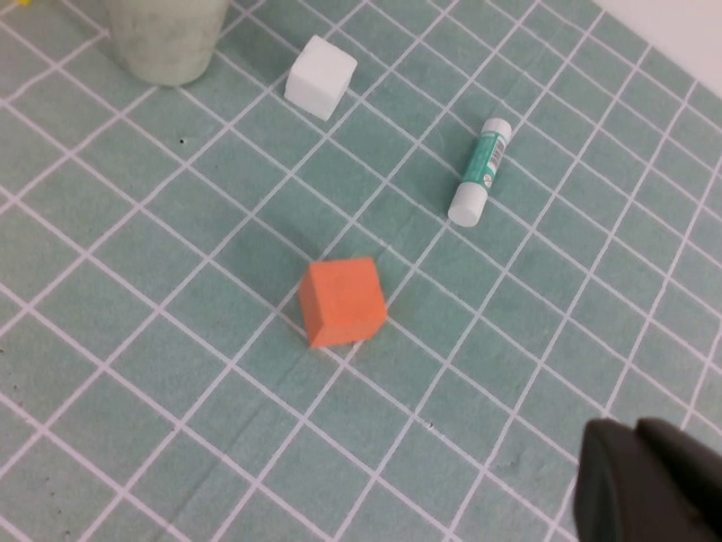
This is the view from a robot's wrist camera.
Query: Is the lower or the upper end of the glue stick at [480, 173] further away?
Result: The upper end
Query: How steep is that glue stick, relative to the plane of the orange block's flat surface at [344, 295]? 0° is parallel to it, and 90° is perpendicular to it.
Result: 2 degrees
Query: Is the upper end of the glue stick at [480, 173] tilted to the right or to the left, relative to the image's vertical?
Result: To the right
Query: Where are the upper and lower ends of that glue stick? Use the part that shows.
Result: [501, 119] and [460, 225]
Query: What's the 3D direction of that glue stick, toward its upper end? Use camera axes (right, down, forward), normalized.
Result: x=0.36, y=-0.78, z=0.51
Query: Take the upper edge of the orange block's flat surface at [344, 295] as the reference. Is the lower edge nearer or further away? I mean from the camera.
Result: Nearer
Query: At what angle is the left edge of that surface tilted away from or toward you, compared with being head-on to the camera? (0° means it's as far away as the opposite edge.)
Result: Toward me by 17 degrees
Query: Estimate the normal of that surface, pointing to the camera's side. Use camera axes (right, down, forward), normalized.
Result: x=0.30, y=-0.39, z=-0.87
